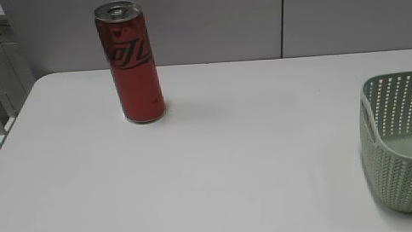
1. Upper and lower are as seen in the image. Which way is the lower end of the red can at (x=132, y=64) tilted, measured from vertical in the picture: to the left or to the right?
right
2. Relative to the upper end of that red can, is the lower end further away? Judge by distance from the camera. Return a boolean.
true
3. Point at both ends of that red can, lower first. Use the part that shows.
(x=147, y=121) and (x=115, y=1)
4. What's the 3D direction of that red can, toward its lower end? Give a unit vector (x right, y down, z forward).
[0.10, 0.81, 0.57]
